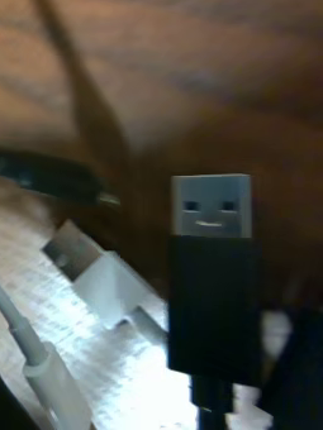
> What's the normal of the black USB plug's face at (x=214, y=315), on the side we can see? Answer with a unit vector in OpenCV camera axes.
[-0.28, 0.04, -0.96]
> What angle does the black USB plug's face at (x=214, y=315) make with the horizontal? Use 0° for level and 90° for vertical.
11°
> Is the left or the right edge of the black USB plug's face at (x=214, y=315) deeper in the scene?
left
